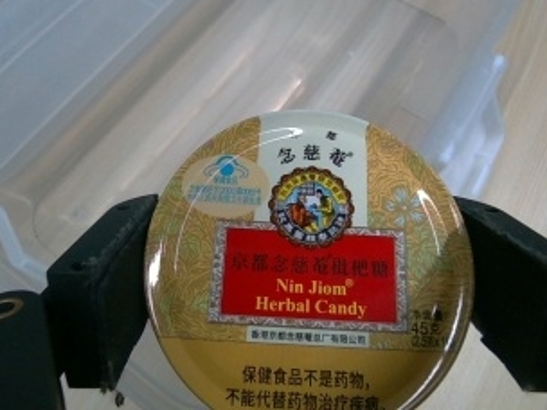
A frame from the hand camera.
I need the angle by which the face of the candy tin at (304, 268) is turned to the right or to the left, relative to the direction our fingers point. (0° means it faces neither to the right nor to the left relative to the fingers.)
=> 1 degree left
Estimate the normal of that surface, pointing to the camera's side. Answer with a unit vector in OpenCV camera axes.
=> x=0.01, y=-0.18, z=-0.98
